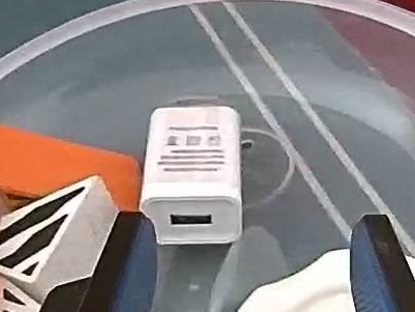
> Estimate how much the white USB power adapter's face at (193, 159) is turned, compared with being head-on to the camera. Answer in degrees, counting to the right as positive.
-5
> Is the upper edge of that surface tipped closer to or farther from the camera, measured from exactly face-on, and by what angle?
farther from the camera by 46°
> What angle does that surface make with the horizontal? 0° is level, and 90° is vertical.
9°
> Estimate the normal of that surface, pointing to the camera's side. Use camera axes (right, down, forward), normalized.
[-0.05, -0.72, -0.69]
